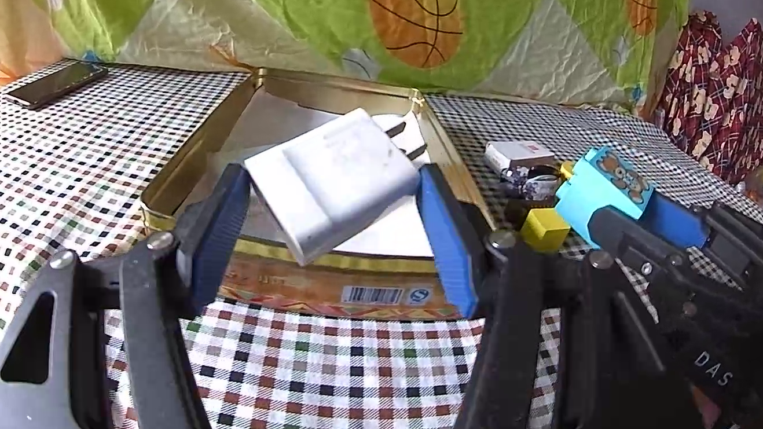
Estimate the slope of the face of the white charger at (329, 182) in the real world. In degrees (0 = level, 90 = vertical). 29°
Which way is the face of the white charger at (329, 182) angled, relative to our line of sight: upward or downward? Upward
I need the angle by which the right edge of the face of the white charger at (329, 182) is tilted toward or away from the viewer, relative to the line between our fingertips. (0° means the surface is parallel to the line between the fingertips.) 4° away from the viewer
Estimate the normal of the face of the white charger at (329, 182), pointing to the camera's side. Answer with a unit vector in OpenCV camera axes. [0.21, -0.38, -0.90]
